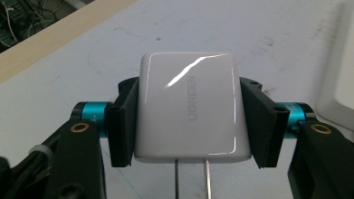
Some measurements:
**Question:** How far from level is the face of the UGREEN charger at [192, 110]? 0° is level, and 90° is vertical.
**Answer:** 10 degrees

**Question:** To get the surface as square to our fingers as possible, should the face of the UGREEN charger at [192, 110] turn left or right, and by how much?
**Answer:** turn it 5 degrees right

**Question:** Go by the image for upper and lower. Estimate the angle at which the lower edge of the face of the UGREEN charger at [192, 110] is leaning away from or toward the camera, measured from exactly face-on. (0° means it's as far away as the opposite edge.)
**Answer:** 16 degrees toward

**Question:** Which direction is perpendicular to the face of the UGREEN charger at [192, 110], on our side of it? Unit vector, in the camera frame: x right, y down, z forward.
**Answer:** (-0.04, -0.33, -0.94)

